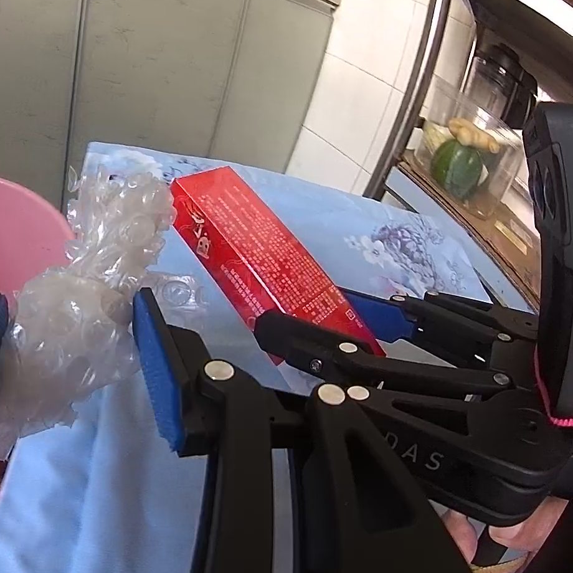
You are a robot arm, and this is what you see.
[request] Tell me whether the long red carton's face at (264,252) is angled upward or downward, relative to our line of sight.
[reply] upward
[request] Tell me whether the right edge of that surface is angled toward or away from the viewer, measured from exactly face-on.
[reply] away from the viewer
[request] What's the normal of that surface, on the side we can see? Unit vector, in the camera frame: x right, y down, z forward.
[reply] [0.48, -0.54, -0.69]
